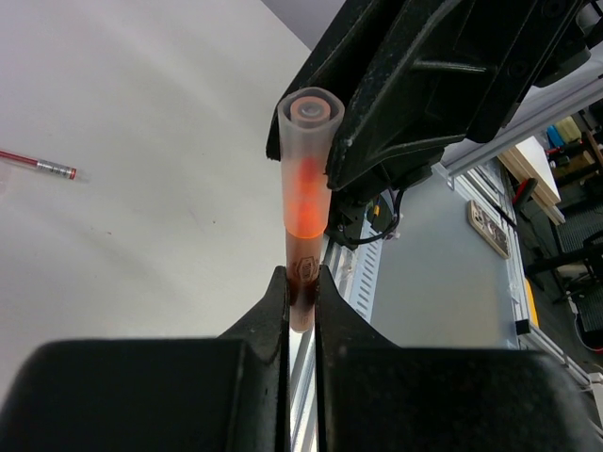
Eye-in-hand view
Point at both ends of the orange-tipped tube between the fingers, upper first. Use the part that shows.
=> x=308, y=87 and x=300, y=331
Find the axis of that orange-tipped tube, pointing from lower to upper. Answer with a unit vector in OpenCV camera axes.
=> x=0.02, y=-0.65, z=-0.76
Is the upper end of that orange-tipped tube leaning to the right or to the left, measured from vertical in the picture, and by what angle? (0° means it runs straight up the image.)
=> To the right by 2°
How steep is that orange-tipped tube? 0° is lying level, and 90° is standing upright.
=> 52°
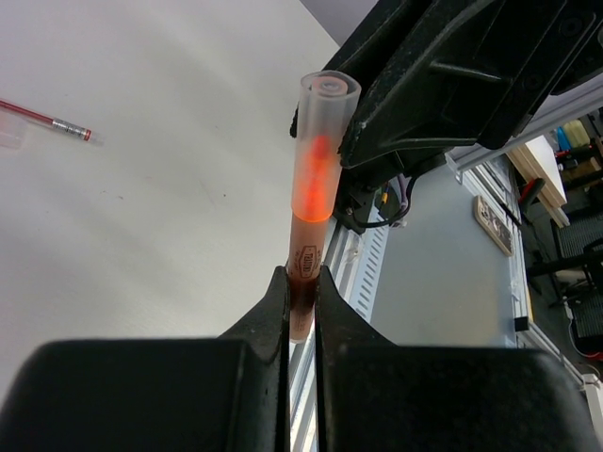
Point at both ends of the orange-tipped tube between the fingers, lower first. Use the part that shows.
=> x=295, y=342 and x=328, y=70
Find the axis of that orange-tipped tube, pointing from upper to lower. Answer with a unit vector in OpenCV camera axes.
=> x=-0.08, y=0.76, z=0.65
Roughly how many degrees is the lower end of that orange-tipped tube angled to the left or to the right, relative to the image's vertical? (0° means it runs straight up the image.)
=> To the left by 7°
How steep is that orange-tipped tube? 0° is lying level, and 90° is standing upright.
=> 49°
